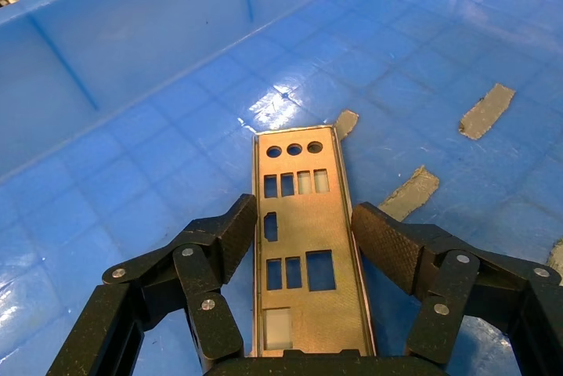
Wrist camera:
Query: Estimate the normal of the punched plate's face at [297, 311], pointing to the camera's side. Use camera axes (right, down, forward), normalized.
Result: x=-0.14, y=-0.53, z=-0.84
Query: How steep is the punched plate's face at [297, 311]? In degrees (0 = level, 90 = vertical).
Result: 2 deg
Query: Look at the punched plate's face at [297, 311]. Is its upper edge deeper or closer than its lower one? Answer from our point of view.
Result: deeper
